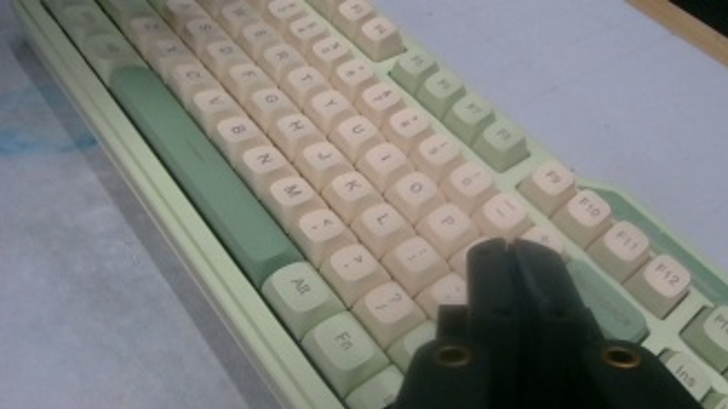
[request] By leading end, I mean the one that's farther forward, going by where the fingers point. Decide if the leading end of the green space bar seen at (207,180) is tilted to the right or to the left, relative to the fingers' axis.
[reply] left
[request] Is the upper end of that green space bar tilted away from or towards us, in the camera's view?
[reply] away
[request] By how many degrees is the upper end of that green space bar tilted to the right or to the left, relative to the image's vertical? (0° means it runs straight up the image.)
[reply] 37° left
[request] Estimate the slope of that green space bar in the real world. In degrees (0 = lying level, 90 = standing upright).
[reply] 0°
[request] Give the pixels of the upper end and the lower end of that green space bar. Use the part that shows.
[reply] (122,68) and (278,273)
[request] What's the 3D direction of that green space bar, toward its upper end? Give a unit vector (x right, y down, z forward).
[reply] (-0.56, -0.63, 0.54)
